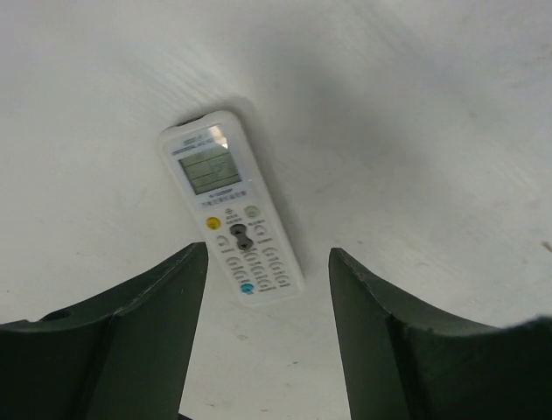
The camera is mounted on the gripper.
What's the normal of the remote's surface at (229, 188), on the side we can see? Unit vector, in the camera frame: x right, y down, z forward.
[0.08, 0.42, -0.90]
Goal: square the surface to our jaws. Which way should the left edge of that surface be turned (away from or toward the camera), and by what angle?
turn it 6 degrees away from the camera
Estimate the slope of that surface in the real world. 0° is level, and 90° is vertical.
10 degrees
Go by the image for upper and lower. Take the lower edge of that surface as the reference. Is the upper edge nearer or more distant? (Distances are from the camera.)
nearer
